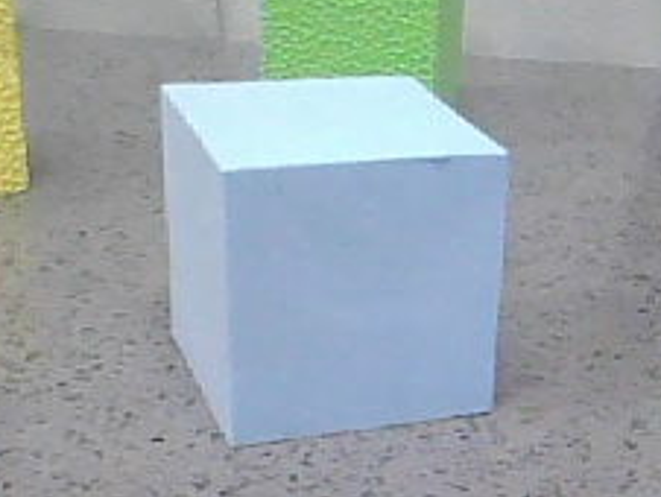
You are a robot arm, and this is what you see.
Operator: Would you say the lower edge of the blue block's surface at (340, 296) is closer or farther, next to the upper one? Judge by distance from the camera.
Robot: farther
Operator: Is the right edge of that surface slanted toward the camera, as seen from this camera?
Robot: no
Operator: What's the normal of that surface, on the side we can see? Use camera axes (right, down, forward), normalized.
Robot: (0.28, 0.34, -0.90)
